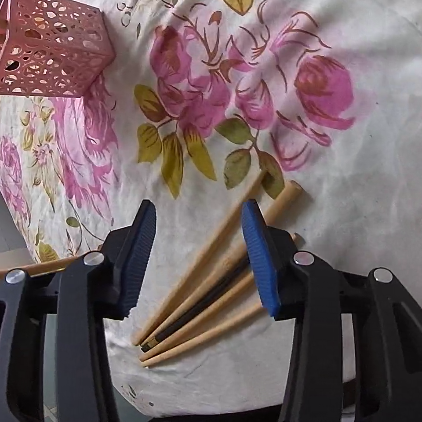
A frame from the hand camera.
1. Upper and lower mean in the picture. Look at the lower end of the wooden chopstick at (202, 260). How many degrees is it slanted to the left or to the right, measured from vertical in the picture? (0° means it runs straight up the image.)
37 degrees to the left
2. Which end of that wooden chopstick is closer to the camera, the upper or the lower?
the upper end
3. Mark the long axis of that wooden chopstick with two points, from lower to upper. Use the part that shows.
(134, 345) and (263, 170)
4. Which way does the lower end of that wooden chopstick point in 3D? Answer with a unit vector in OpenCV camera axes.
x=-0.46, y=0.73, z=0.50
